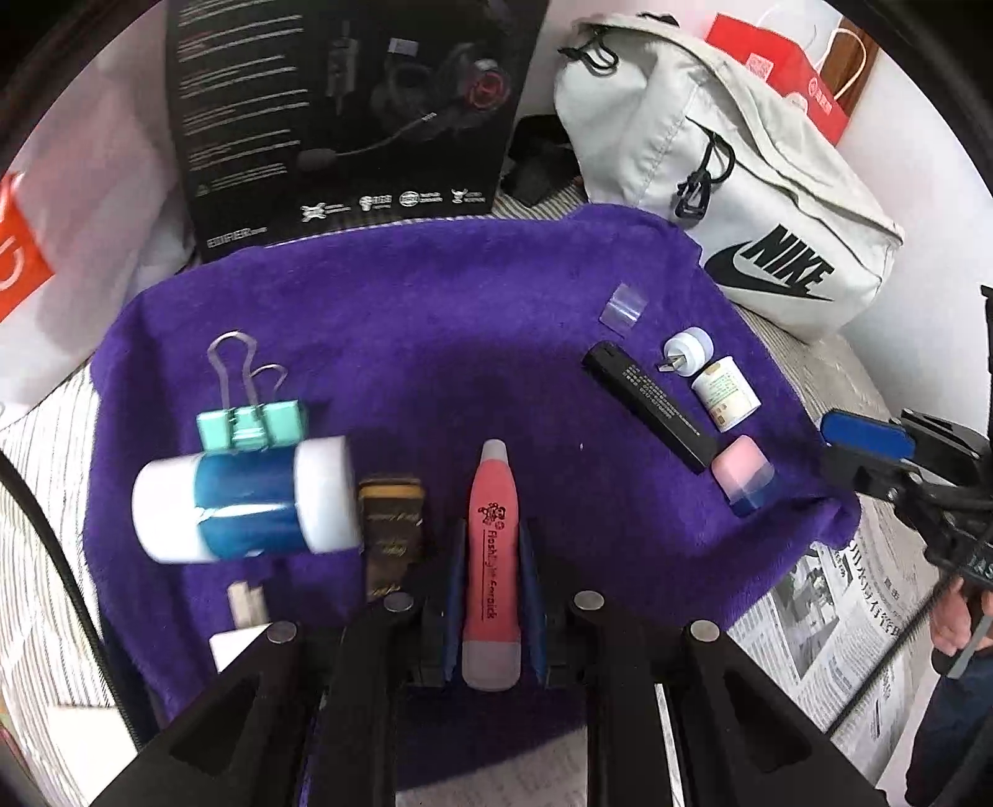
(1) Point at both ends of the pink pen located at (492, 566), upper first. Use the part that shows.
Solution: (494, 439) and (491, 691)
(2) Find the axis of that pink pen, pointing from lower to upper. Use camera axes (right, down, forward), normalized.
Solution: x=0.01, y=-0.83, z=0.56
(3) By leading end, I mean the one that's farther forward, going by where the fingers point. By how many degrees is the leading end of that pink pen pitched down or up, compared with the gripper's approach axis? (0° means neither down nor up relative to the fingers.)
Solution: 45° up.
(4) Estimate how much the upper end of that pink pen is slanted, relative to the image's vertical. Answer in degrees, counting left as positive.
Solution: -1
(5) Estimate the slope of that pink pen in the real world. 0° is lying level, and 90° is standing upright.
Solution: 1°.
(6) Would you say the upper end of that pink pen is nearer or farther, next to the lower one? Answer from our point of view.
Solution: Farther.
